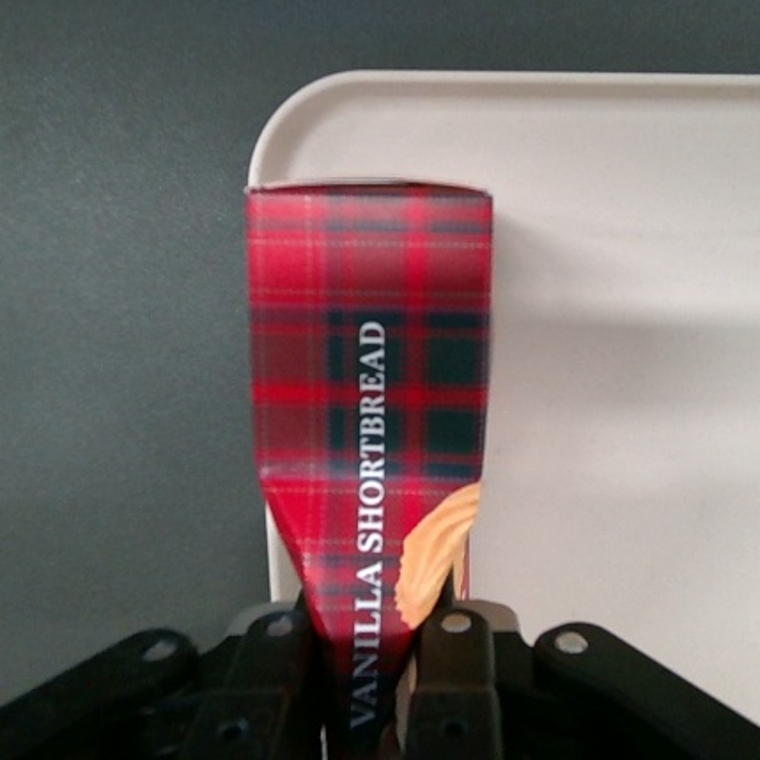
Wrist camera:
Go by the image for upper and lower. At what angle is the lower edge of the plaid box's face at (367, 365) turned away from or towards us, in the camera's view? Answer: Away by 11 degrees.
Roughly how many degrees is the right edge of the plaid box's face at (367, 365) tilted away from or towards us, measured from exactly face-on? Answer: Towards by 4 degrees.
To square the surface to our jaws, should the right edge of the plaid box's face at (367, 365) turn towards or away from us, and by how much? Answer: Turn it towards us by 1 degree.
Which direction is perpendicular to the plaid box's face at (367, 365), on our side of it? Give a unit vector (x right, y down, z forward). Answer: x=-0.05, y=0.21, z=-0.98
